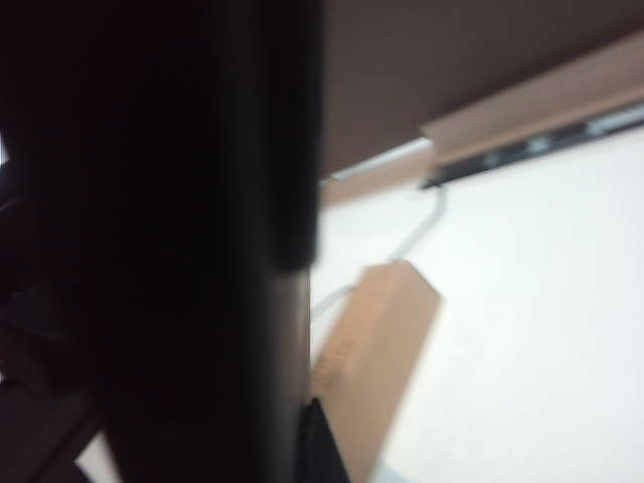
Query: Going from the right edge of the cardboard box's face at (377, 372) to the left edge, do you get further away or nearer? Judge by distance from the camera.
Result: nearer
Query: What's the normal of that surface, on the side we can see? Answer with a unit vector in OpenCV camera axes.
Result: x=0.58, y=-0.21, z=-0.79
